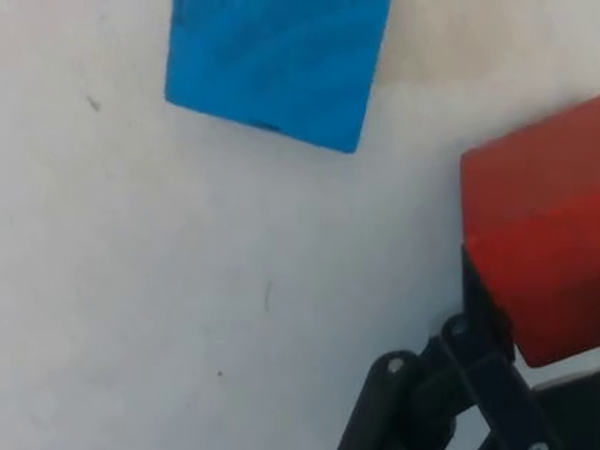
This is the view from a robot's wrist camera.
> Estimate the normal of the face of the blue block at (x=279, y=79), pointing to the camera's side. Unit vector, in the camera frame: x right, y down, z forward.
(-0.12, 0.52, -0.85)
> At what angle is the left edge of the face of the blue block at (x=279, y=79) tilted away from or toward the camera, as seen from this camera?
9 degrees away
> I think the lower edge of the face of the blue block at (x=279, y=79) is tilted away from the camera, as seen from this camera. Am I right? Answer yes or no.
yes
